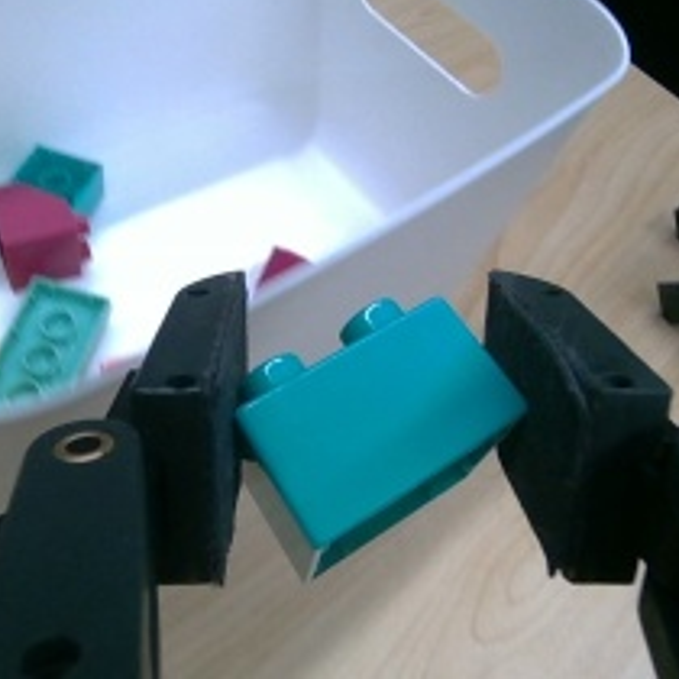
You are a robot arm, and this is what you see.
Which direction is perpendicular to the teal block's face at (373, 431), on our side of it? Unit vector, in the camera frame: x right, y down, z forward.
x=0.11, y=-0.39, z=-0.91
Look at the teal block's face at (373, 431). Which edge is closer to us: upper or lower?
Lower.
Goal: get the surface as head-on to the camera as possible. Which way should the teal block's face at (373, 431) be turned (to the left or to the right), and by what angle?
Turn it 9 degrees left.
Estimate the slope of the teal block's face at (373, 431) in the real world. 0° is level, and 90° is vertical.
12 degrees.
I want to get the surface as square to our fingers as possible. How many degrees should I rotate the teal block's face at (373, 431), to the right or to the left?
Turn it 4 degrees left.
